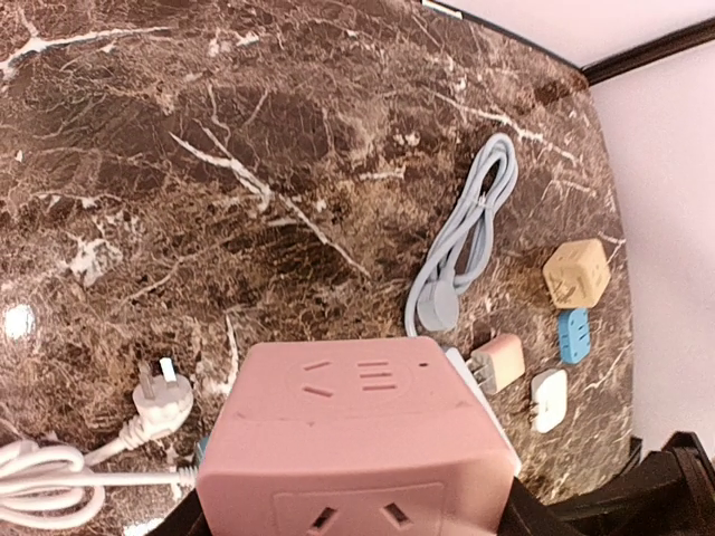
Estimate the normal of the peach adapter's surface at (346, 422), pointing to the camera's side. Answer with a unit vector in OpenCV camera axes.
(-0.01, -0.98, -0.21)
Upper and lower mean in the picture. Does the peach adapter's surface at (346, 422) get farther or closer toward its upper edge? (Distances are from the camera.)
Farther.
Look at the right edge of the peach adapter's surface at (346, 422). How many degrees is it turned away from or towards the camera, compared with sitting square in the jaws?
0 deg.
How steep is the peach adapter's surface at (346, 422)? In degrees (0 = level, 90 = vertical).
75 deg.
